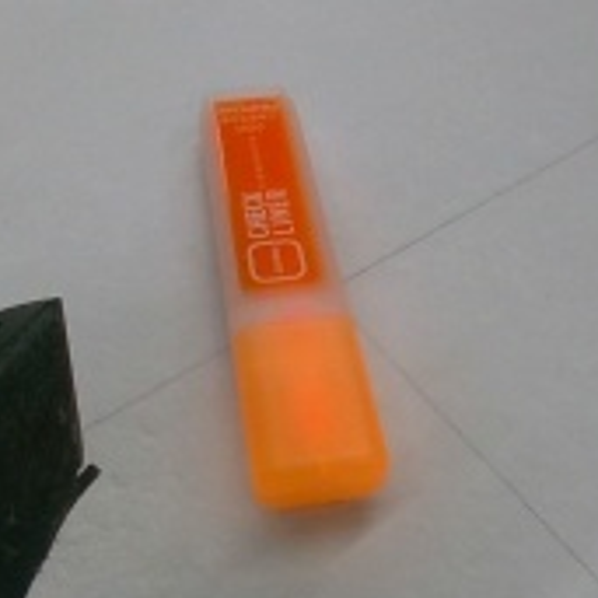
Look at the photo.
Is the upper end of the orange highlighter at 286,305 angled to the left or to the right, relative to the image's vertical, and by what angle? left by 11 degrees
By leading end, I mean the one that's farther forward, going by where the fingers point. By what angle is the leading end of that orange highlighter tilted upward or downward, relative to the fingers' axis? up by 42 degrees
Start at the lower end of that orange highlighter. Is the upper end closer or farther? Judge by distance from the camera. farther
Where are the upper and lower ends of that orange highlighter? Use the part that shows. 246,93 and 323,503
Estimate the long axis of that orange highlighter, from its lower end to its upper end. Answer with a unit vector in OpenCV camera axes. x=-0.15, y=-0.77, z=0.63
